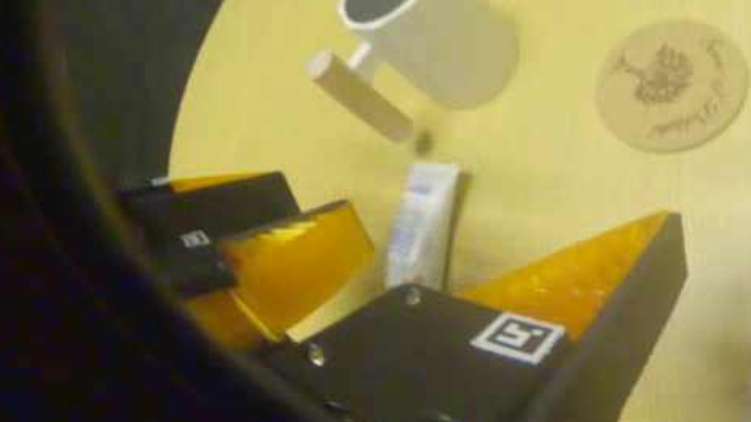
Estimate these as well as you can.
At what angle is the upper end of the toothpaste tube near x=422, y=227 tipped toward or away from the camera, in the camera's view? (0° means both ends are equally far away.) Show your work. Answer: Ends: upper x=439, y=158; lower x=412, y=295
Axis, lower to upper (right, down, forward): [0.30, -0.95, 0.11]
Result: 7° away
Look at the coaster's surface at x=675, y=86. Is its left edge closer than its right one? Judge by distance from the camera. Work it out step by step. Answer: Normal (right, down, forward): [-0.70, -0.26, -0.67]
Result: No
